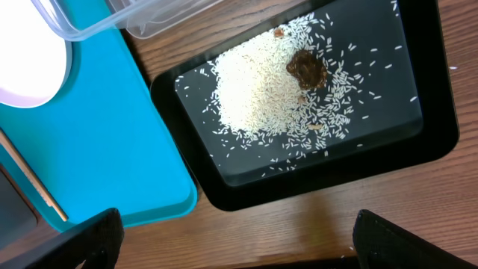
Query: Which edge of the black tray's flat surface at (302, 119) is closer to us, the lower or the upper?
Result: upper
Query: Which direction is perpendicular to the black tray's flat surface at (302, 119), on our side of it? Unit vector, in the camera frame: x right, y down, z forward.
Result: (-0.16, 0.41, -0.90)
